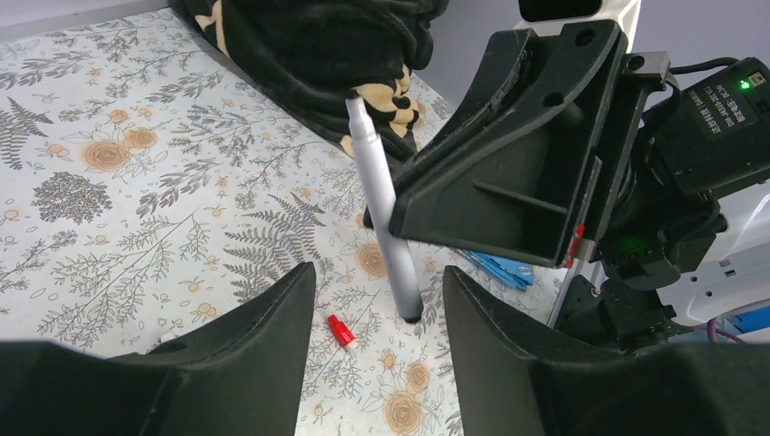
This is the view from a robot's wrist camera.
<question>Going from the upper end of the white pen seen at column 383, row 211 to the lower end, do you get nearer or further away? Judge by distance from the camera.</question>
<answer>Further away</answer>
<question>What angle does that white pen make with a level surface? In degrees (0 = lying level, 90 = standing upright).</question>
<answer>42°</answer>
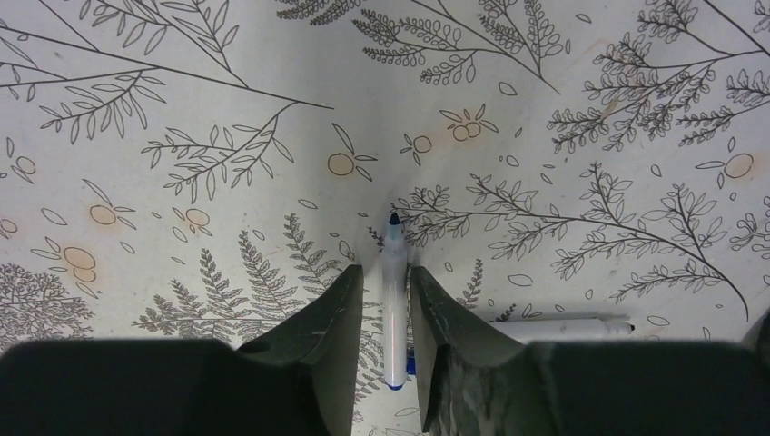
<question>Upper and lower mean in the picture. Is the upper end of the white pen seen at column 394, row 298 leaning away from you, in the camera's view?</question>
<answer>No</answer>
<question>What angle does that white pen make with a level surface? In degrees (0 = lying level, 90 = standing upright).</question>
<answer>4°</answer>
